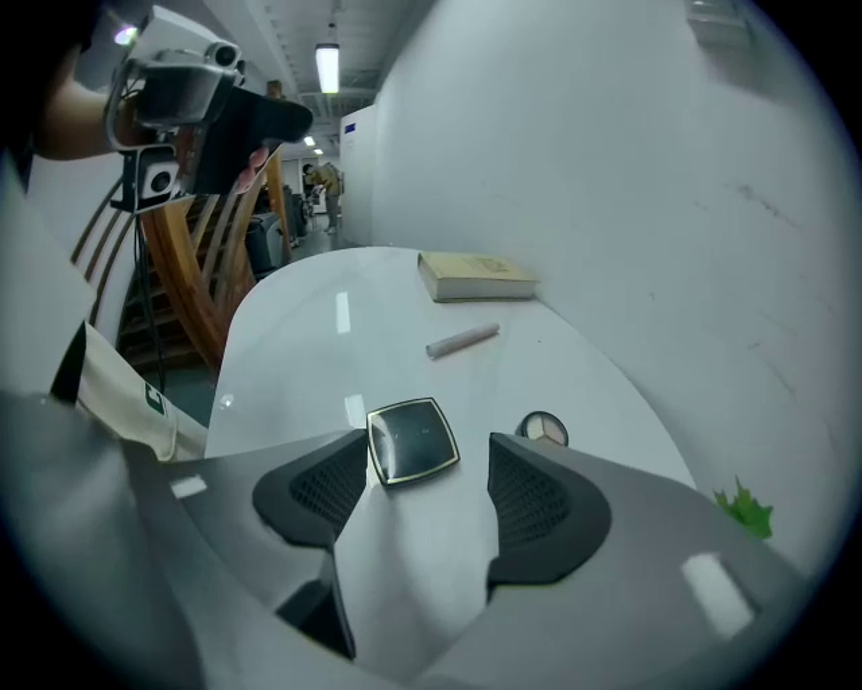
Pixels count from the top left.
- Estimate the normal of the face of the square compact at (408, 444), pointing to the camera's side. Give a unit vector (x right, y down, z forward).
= x=0.09, y=-0.73, z=-0.68
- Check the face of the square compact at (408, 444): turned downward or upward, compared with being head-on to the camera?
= up
